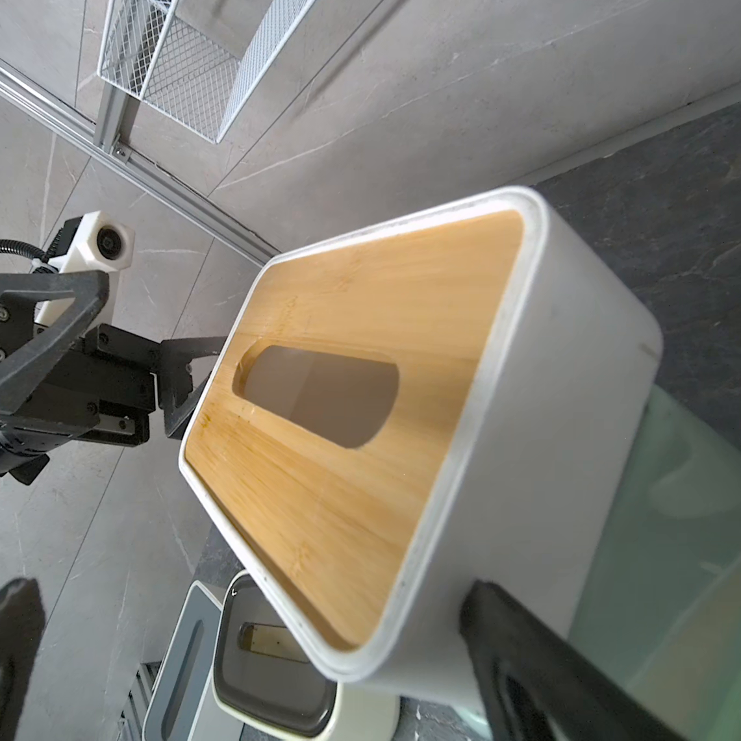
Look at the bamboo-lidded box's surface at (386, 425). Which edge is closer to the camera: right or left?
right
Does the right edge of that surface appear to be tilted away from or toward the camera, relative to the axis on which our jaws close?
toward
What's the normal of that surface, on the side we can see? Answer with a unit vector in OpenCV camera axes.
x=-0.72, y=-0.37, z=-0.59
